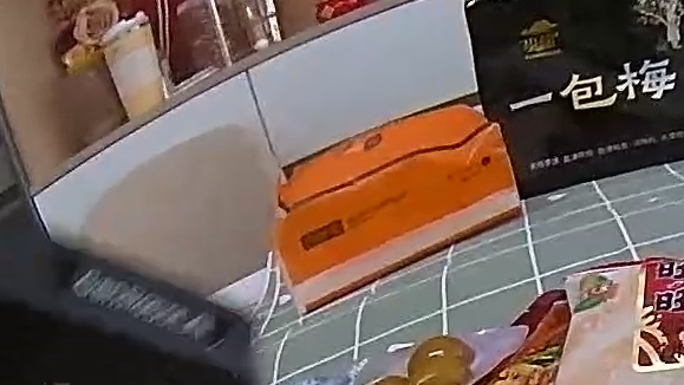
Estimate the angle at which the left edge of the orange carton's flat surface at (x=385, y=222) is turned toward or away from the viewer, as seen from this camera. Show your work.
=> Normal (right, down, forward): (0.05, 0.15, -0.99)
Result: 6 degrees toward.
